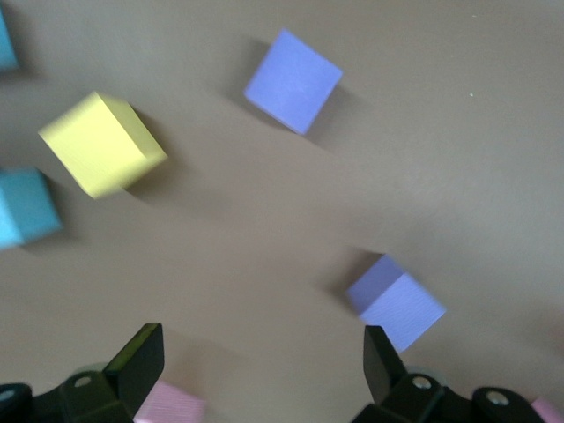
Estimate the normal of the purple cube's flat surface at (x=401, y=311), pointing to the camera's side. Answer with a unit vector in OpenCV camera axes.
[-0.01, 0.12, -0.99]
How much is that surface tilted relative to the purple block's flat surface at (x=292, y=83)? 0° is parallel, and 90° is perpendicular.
5 degrees
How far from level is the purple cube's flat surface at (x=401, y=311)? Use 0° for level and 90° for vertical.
5 degrees
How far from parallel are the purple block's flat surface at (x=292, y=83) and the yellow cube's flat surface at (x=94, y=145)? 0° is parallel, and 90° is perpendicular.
2 degrees
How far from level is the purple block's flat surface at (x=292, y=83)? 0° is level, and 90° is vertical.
1 degree
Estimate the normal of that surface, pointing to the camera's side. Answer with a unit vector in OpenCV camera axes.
[0.01, 0.20, -0.98]
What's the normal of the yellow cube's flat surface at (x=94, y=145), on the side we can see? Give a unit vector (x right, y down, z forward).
[0.01, 0.18, -0.98]
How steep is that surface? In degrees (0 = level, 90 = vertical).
1 degree
